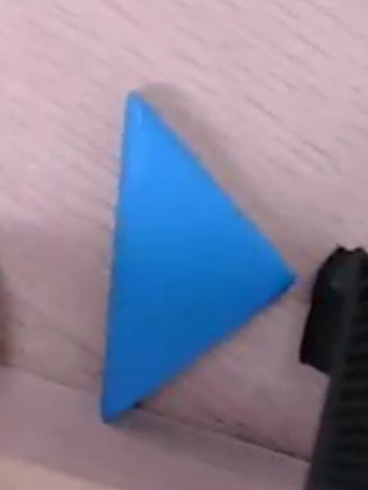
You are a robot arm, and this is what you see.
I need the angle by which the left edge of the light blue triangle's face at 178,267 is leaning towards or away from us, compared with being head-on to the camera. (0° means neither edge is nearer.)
4° towards us.
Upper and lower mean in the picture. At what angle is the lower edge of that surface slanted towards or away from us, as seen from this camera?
23° away from us.
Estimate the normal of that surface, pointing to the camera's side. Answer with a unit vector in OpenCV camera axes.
[0.07, 0.36, -0.93]
